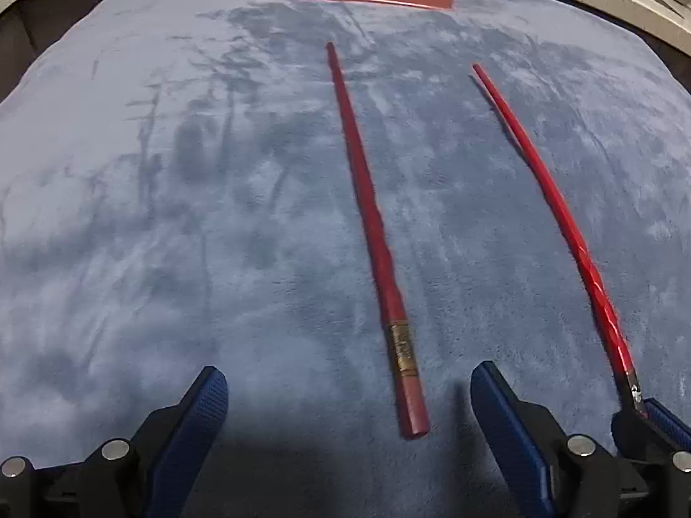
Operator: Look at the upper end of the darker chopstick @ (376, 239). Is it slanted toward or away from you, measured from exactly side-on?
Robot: Away from me.
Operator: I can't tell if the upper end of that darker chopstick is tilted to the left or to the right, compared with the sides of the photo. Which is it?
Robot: To the left.
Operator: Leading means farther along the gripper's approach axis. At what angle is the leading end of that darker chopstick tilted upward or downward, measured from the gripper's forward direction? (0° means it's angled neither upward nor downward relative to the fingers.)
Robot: Upward by 42°.
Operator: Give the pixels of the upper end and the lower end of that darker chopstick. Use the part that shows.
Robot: (328, 42) and (419, 438)
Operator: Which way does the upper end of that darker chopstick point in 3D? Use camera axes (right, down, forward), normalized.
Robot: x=-0.14, y=-0.83, z=0.53
